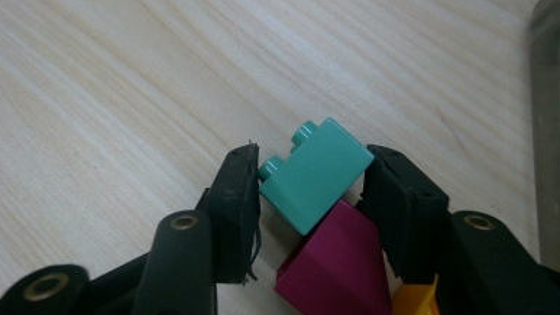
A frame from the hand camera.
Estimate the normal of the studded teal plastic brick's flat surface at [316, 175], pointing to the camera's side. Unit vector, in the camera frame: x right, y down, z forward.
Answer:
(-0.03, -0.16, -0.99)
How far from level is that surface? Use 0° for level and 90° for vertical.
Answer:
4 degrees
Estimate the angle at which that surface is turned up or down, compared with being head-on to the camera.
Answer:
6 degrees up
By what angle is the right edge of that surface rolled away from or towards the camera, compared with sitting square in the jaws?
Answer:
1 degree towards the camera
